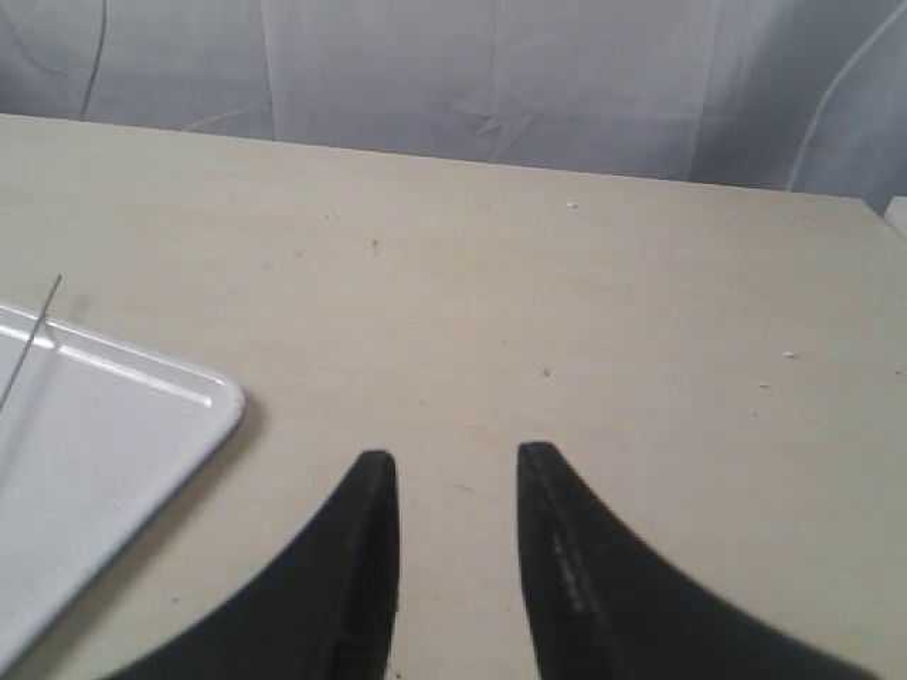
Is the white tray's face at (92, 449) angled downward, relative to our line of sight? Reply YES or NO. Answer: NO
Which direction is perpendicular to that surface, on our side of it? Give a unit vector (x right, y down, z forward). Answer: x=0.07, y=-0.81, z=-0.58
